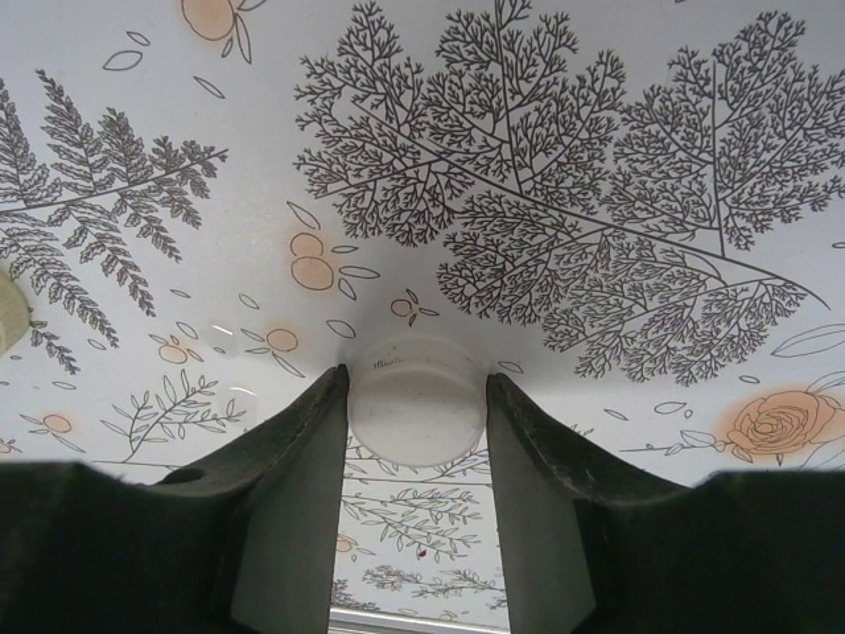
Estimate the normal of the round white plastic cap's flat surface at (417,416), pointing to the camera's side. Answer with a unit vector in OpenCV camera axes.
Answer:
x=-0.01, y=0.47, z=-0.88
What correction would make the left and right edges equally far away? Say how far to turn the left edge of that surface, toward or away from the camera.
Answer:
turn it 1° toward the camera
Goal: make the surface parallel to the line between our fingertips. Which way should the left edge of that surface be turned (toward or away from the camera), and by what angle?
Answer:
0°
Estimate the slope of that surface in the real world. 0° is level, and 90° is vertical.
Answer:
6°
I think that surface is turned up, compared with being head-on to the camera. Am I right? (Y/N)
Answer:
N
